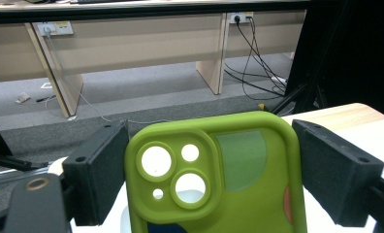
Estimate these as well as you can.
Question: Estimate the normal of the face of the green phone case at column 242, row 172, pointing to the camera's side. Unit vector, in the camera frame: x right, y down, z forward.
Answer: x=0.01, y=0.02, z=-1.00

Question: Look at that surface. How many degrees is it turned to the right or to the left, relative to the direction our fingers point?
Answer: 0 deg.

